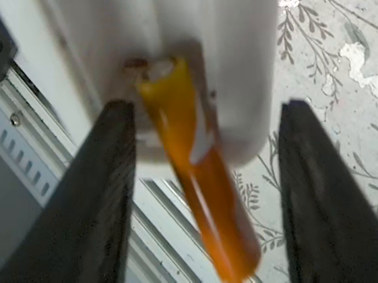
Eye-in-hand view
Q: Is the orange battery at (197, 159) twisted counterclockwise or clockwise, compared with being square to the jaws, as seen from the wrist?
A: Counterclockwise
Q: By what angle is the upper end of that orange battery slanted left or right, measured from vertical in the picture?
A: 22 deg left
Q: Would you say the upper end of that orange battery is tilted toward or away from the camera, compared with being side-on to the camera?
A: Toward the camera
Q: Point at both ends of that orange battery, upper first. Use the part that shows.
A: (156, 60) and (246, 279)
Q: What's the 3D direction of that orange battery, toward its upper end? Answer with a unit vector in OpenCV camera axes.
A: [-0.35, -0.69, -0.64]
